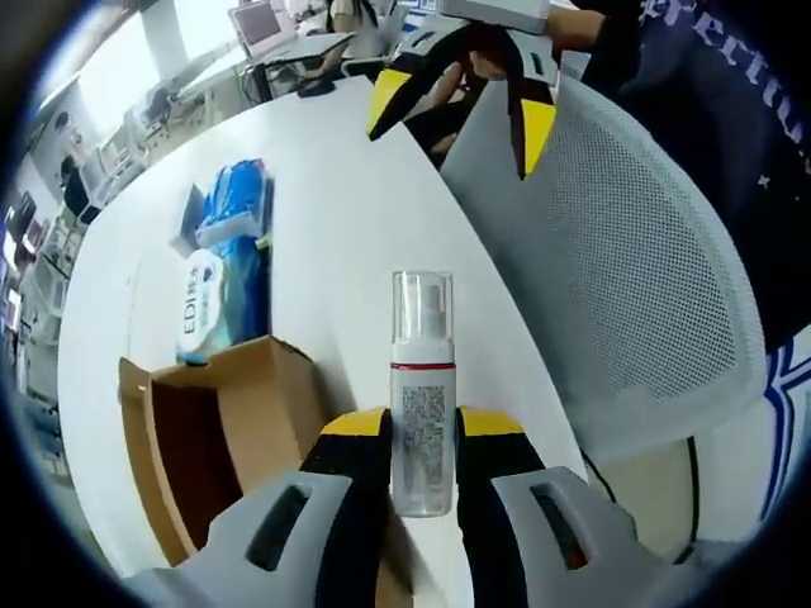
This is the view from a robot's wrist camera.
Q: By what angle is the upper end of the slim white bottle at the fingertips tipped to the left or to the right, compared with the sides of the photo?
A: to the right by 1 deg
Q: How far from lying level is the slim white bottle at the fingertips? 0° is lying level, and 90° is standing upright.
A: 11 deg
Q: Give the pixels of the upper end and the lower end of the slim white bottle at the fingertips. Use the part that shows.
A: column 424, row 271 and column 421, row 516
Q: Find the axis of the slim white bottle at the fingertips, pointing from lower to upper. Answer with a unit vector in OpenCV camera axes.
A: (0.02, -0.98, 0.20)
